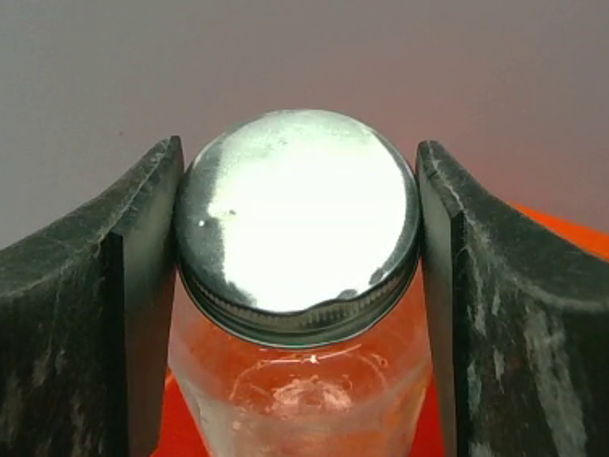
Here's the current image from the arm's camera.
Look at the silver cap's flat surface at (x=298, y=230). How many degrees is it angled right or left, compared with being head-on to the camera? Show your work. Normal (right, down, forward): (-0.04, -0.48, -0.88)
Result: 3° left
